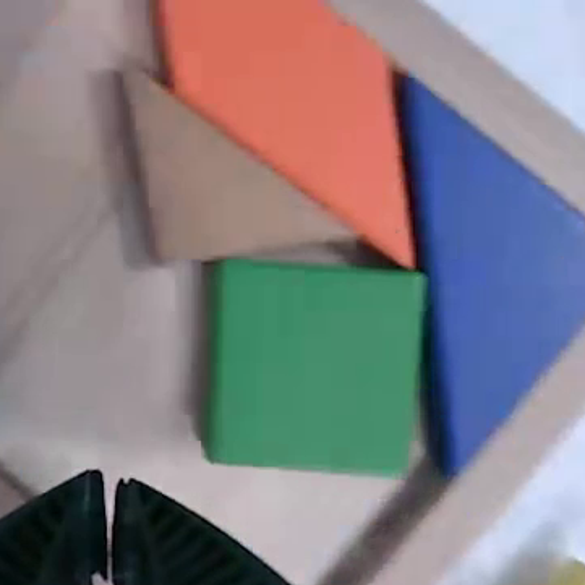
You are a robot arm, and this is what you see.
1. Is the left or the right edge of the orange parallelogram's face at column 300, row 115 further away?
The right edge.
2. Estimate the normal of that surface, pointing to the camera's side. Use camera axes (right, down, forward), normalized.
(0.17, 0.01, -0.98)
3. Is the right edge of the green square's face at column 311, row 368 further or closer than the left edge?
Further.
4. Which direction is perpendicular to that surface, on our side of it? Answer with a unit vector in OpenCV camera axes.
(0.15, 0.00, -0.99)
